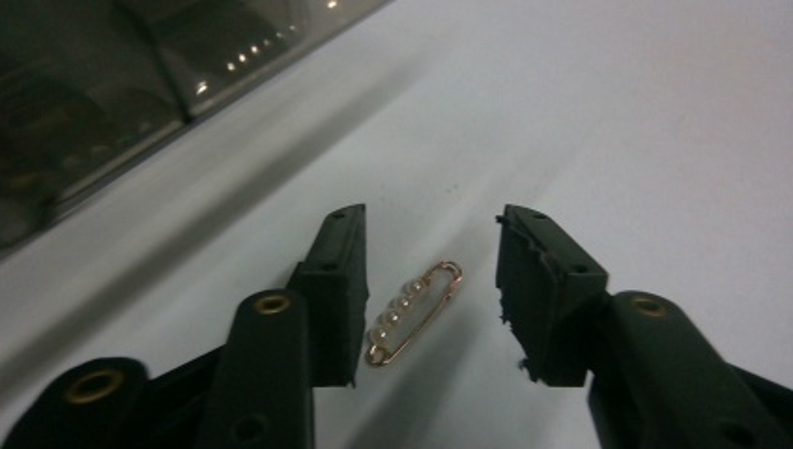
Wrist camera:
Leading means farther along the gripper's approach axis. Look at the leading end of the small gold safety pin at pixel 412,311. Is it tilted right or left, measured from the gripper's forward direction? Right
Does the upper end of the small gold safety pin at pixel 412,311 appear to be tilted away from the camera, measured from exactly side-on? Yes
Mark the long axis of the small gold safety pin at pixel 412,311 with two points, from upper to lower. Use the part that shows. 457,265 and 365,360
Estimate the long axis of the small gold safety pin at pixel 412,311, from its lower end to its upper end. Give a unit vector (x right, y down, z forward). (0.69, -0.61, 0.39)
